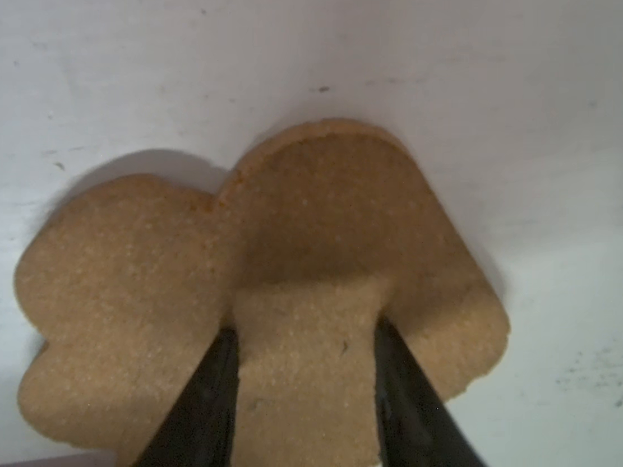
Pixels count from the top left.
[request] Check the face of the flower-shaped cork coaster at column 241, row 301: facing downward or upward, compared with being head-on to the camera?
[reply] down
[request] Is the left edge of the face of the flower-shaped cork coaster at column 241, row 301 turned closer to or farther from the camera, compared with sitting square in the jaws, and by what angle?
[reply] closer by 4 deg
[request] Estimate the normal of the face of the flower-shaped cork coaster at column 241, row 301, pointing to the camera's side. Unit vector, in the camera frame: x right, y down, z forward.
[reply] x=0.08, y=0.64, z=-0.76
